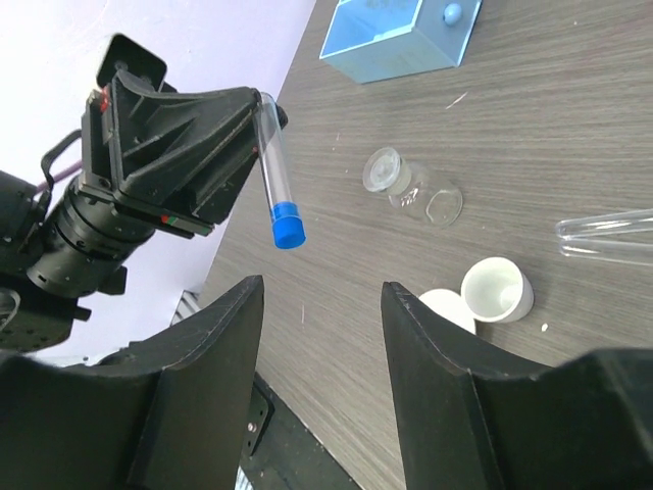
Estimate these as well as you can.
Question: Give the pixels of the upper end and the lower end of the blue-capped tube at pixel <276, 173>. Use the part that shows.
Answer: <261, 93> and <290, 248>

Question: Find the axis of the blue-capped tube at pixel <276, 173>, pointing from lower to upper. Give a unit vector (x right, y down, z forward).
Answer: (-0.20, -0.86, 0.46)

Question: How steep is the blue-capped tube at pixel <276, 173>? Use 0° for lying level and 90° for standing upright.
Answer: 8°.

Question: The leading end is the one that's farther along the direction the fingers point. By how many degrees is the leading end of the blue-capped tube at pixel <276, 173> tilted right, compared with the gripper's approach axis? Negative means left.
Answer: -12

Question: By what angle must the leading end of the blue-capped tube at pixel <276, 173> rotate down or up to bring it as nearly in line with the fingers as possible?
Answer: Turn it down by 12°.

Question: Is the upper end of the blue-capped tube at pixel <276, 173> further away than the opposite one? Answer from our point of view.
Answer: Yes.

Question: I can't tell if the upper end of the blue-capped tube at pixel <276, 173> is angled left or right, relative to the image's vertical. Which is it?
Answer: Left.

